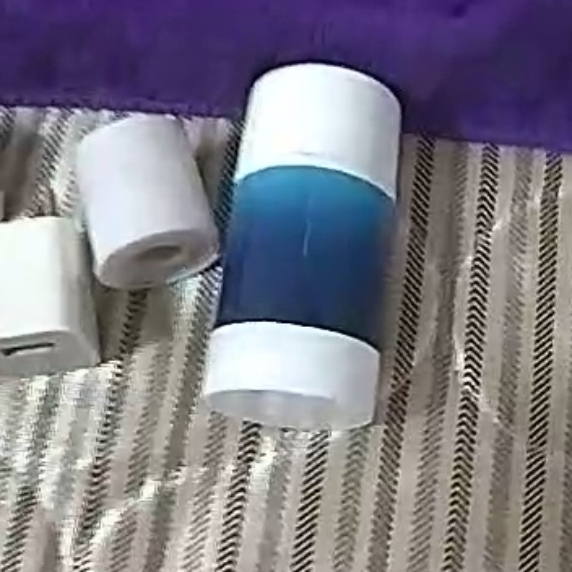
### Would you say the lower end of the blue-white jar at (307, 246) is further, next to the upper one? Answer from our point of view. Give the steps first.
Ends: lower (286, 427); upper (327, 65)
Axis, upper to lower (right, down, forward): (-0.11, 0.95, -0.31)
Result: No

